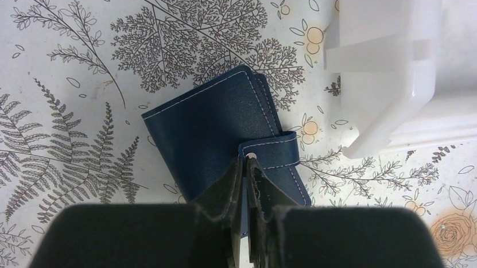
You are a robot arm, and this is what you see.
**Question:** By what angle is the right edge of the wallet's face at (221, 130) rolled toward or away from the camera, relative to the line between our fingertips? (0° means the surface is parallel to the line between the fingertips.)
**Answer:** 2 deg away

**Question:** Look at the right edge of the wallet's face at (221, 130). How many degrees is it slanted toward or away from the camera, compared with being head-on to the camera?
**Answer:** 4 deg toward

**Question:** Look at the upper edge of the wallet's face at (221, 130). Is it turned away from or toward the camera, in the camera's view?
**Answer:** toward

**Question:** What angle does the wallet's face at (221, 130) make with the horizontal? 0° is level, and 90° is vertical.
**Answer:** 3 deg

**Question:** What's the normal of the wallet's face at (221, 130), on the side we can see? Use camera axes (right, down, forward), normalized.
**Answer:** x=0.00, y=0.25, z=-0.97

